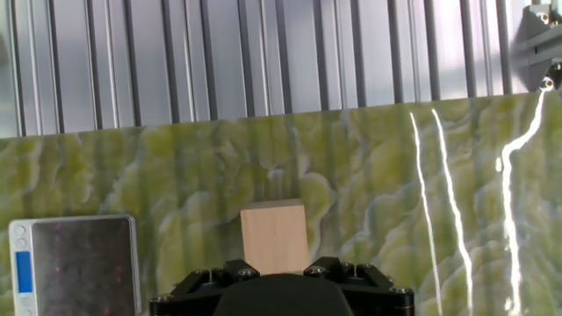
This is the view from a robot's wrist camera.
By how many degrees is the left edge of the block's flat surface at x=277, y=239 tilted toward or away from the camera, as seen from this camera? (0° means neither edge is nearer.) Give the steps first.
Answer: Normal (right, down, forward): x=-0.01, y=0.00, z=-1.00
Result: Away by 1°
